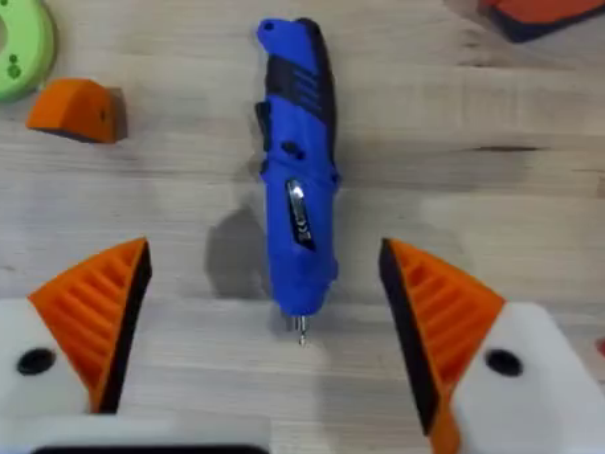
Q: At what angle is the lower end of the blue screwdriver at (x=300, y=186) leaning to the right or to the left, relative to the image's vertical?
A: 0 degrees
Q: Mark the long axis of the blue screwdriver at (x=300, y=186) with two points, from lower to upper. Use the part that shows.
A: (x=301, y=344) and (x=298, y=17)
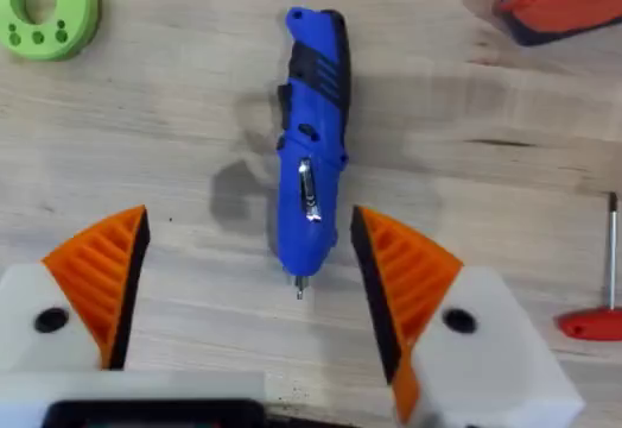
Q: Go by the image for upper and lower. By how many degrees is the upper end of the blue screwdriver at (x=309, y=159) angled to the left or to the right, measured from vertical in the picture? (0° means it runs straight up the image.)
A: right by 4 degrees
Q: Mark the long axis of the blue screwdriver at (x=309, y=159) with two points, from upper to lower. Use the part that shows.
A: (x=321, y=8) and (x=298, y=298)
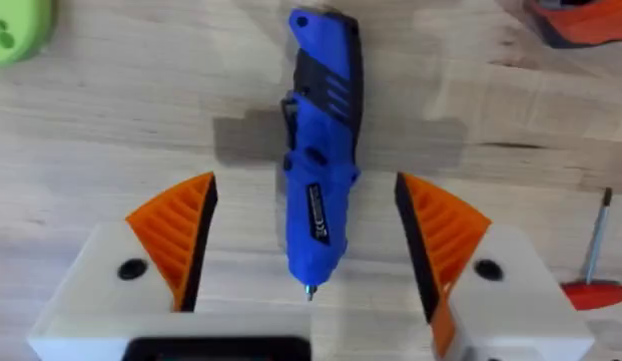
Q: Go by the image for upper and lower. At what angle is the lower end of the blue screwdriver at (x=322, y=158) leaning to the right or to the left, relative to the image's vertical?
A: left by 5 degrees
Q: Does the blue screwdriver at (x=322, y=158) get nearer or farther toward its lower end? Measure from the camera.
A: farther
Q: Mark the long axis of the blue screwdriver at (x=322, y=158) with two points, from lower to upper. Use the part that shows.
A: (x=309, y=300) and (x=336, y=10)
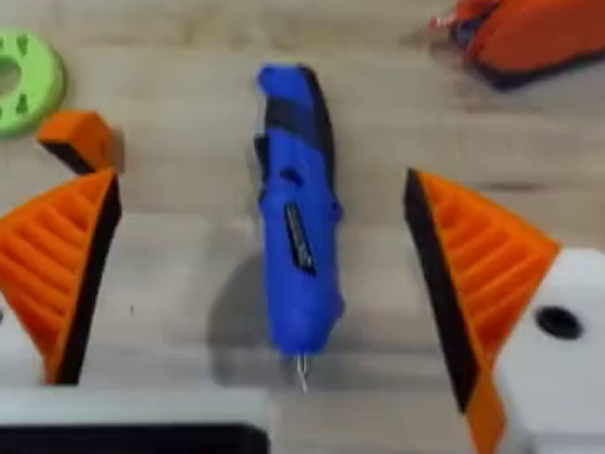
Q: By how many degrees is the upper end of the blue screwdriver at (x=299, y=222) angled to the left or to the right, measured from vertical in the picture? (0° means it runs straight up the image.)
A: left by 1 degree
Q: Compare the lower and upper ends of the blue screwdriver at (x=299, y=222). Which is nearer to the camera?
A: lower
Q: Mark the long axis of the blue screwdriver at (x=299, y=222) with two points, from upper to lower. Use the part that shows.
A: (x=296, y=63) and (x=302, y=390)
